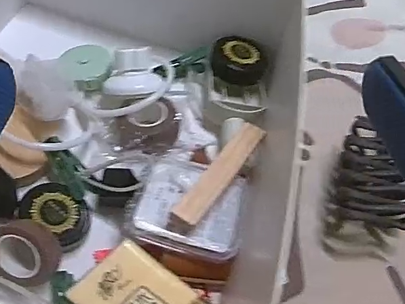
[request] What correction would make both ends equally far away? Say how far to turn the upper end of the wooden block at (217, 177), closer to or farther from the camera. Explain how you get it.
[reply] Ends: upper (256, 125); lower (177, 227)
Axis, lower to upper (right, down, forward): [0.52, -0.65, 0.56]
Result: turn it closer to the camera by 33 deg
